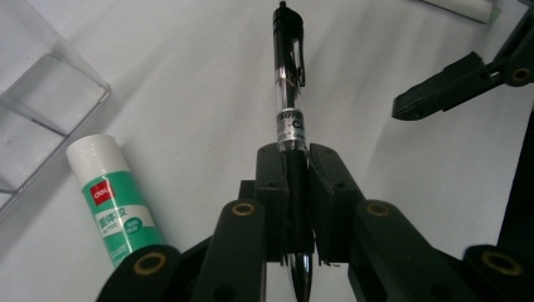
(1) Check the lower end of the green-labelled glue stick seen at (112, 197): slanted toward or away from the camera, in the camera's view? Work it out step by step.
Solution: Ends: lower (139, 256); upper (85, 136)
Axis, upper to lower (right, down, forward): (0.53, 0.81, -0.25)
Result: Toward
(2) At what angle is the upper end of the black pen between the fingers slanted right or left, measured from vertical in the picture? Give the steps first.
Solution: Ends: upper (283, 1); lower (303, 301)
Result: Left by 4 degrees
